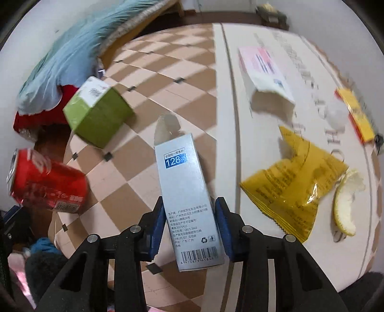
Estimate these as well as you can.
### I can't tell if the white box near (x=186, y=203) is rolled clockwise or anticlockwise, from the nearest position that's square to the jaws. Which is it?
anticlockwise

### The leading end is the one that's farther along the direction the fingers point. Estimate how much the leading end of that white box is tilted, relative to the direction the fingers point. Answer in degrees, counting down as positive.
-52

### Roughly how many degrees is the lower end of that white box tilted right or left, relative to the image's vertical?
right by 12 deg

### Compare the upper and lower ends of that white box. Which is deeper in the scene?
upper

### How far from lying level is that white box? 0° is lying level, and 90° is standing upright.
2 deg

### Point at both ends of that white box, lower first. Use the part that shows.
(x=201, y=269) and (x=173, y=136)

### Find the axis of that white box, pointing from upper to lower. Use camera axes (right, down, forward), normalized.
(0.21, 0.88, -0.42)

